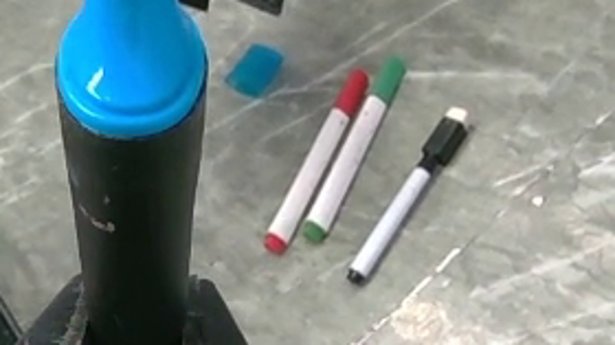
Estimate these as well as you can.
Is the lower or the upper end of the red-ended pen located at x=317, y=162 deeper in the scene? upper
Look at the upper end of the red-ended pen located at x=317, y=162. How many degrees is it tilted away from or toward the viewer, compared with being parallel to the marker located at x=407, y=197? away by 6 degrees
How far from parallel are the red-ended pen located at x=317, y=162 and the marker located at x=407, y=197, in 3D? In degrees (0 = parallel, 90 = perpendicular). 10 degrees
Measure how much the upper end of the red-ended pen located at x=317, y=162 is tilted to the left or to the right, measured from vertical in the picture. right by 27 degrees
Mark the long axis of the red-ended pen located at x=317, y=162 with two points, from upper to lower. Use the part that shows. x=364, y=71 and x=270, y=251
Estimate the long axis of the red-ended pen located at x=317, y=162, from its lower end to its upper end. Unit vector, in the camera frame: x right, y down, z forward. (0.42, -0.82, 0.39)
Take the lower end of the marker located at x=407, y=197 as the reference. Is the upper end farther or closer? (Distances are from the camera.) farther
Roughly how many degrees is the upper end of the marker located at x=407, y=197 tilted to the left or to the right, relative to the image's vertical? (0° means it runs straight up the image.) right by 34 degrees
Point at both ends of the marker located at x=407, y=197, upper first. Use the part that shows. x=466, y=111 and x=350, y=281
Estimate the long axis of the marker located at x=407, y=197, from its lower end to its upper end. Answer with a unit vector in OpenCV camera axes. (0.55, -0.78, 0.28)
